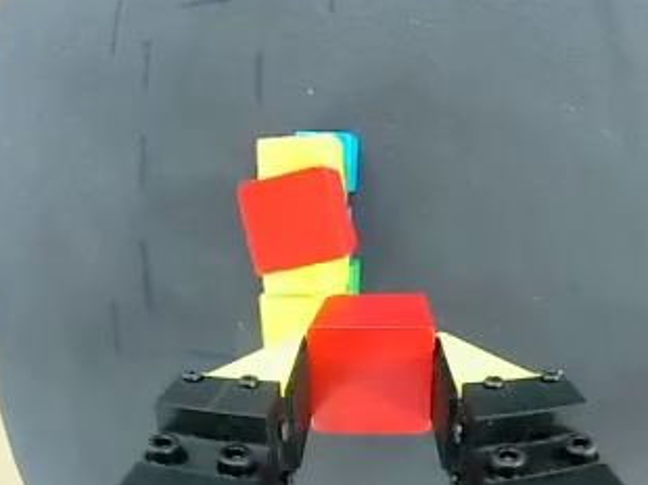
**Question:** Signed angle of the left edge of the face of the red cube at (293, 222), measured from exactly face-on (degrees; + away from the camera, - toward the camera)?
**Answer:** 14

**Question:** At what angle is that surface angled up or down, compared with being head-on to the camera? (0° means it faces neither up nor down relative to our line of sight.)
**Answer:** Down by 2°.

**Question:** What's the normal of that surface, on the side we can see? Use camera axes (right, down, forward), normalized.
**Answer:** x=-0.17, y=0.08, z=-0.98

